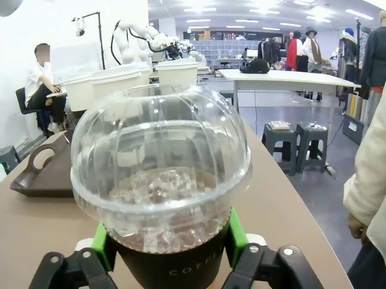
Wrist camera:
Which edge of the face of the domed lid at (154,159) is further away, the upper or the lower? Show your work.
Normal (right, down, forward): (0.04, -0.31, -0.95)
Result: Upper.

